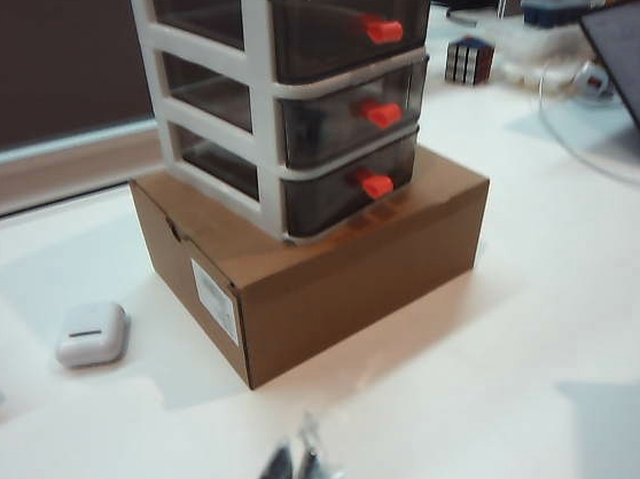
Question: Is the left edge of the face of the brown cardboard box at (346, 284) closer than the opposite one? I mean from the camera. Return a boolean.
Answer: true

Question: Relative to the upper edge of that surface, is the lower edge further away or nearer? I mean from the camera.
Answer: further away

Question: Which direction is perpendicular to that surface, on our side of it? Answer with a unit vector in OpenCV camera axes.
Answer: (0.58, 0.40, -0.71)

